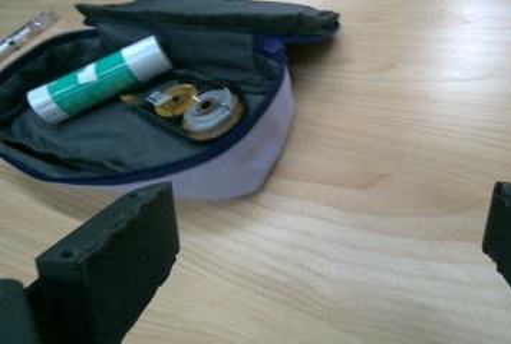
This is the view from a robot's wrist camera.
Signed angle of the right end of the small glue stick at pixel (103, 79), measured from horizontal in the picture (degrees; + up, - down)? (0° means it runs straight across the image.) 24
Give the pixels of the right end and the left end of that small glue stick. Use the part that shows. (163, 51) and (34, 110)
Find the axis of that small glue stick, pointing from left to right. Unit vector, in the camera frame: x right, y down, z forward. (0.89, -0.45, -0.05)
